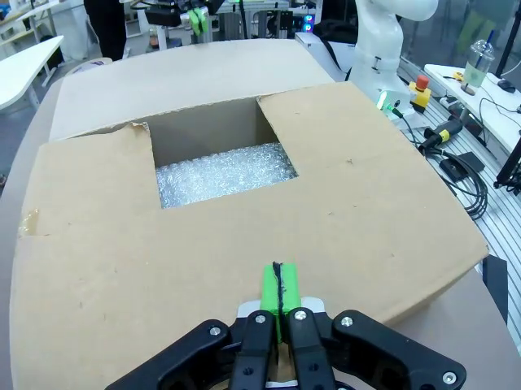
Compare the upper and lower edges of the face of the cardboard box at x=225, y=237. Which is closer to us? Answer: The lower edge
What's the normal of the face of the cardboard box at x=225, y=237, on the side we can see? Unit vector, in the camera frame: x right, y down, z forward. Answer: (0.02, -0.66, -0.75)
